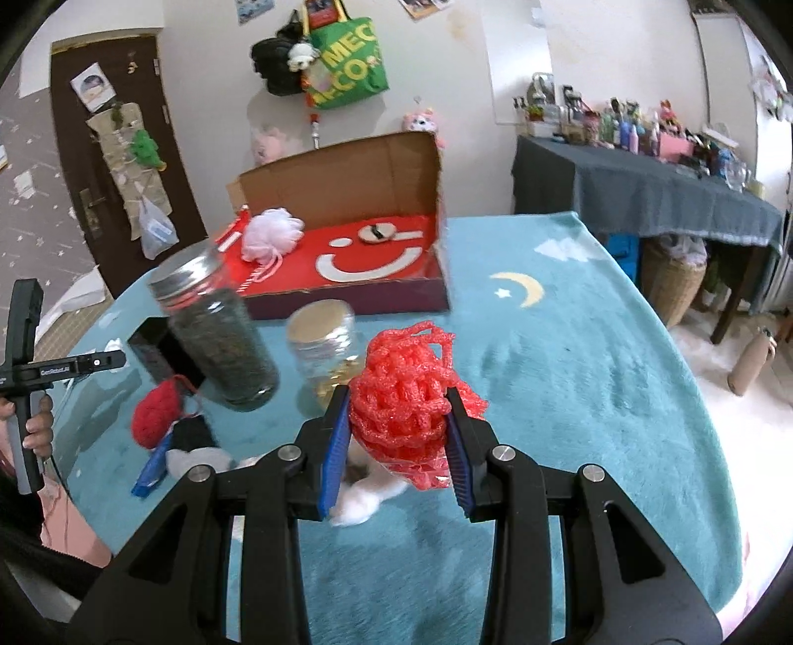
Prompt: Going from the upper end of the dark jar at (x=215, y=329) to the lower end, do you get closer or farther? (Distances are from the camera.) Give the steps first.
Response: Ends: lower (x=263, y=400); upper (x=174, y=254)
Axis, upper to lower (right, down, forward): (0.16, 0.76, 0.63)
Result: farther

